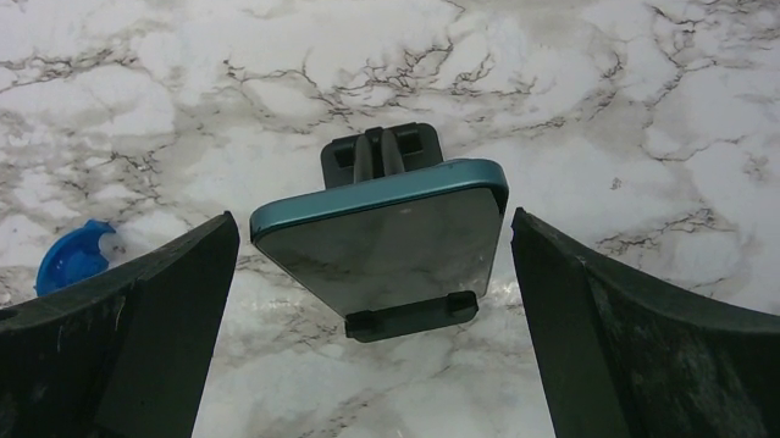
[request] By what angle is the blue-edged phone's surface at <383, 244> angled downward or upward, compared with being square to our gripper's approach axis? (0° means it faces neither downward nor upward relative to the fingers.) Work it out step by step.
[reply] Normal (right, down, forward): x=0.19, y=0.92, z=-0.35
Fingers: x=0.00, y=-0.83, z=0.55
Result: 12 degrees down
